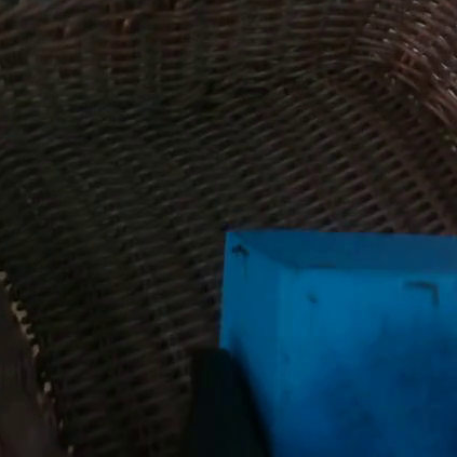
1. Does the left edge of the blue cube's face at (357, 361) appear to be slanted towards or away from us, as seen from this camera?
towards us
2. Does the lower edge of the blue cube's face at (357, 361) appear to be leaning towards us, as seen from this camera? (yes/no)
no
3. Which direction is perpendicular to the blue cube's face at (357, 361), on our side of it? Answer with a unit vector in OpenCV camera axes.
(0.14, 0.14, -0.98)
